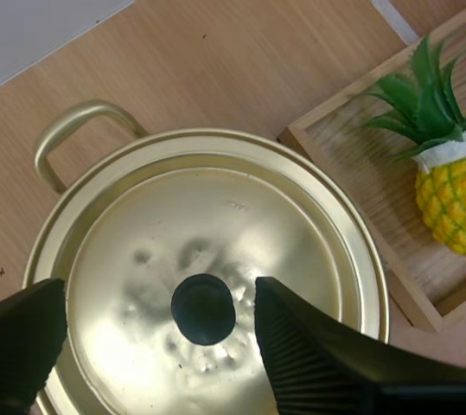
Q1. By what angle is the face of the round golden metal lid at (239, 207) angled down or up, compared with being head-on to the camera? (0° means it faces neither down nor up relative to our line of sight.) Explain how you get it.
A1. Normal (right, down, forward): x=0.11, y=-0.14, z=-0.98
Result: Up by 8 degrees

